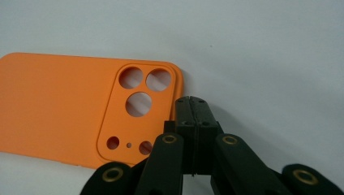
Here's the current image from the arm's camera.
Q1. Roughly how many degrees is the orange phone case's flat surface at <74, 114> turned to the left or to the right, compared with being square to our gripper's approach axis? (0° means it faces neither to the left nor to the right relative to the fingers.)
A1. Left by 11°.

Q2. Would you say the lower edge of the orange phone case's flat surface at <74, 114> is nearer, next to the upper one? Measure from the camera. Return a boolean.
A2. True

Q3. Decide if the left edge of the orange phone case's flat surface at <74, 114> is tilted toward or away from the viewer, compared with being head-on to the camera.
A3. Away.

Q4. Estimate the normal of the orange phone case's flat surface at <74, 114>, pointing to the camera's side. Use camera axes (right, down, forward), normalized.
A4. x=-0.14, y=-0.33, z=-0.93

